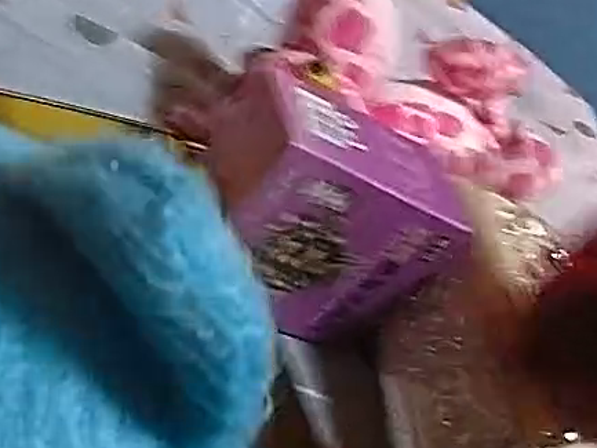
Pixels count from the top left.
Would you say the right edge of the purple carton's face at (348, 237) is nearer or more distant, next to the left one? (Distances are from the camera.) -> more distant
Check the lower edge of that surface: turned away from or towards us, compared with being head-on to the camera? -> away
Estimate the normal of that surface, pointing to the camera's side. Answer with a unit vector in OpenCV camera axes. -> (0.20, 0.68, -0.70)
